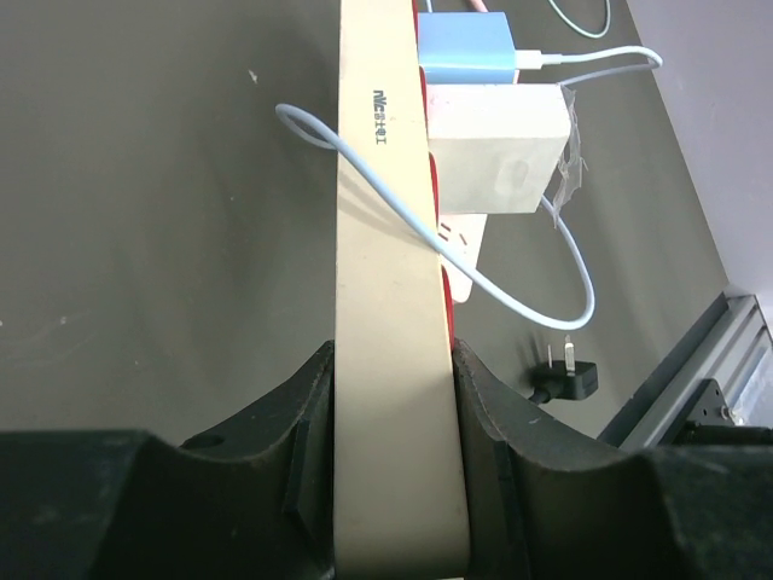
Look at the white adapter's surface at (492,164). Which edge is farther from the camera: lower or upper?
the lower edge
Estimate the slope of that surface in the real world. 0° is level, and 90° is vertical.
75 degrees
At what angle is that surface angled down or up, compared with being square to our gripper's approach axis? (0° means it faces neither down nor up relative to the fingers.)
down by 11 degrees
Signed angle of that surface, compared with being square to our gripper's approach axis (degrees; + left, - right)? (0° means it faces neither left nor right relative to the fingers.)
-4
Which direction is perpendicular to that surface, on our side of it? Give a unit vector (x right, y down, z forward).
[0.05, 0.87, -0.49]
